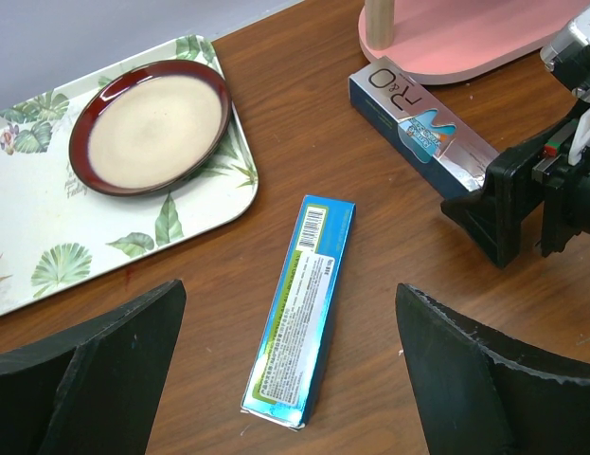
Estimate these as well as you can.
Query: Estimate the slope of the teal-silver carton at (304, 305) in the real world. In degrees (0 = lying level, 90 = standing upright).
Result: 0 degrees
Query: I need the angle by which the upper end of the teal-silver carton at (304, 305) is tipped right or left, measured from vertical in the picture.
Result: 13 degrees right
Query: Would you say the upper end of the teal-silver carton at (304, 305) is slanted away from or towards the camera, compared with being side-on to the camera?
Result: away
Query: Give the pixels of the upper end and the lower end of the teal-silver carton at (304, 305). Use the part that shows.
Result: (329, 197) and (277, 425)
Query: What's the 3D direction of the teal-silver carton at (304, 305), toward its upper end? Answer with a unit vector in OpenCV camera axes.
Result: [0.23, -0.90, 0.36]
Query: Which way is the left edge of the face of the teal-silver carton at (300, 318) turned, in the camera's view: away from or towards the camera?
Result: away
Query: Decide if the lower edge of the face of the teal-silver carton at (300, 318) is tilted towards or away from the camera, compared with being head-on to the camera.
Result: towards
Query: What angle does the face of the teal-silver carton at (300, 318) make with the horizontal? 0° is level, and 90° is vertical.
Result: 0 degrees
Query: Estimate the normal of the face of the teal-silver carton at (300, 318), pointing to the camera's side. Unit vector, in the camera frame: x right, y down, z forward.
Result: [-0.19, -0.41, -0.89]
